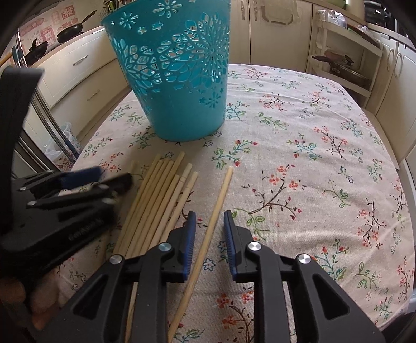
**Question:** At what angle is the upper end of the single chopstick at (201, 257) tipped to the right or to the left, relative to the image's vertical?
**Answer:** 20° to the right

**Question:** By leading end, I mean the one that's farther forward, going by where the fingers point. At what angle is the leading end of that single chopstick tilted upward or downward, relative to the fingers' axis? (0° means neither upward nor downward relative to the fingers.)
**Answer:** 41° upward

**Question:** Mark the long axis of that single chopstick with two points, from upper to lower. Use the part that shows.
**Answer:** (231, 166) and (167, 342)

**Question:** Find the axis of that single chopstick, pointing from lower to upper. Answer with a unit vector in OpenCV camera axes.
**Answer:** (0.32, -0.77, 0.55)

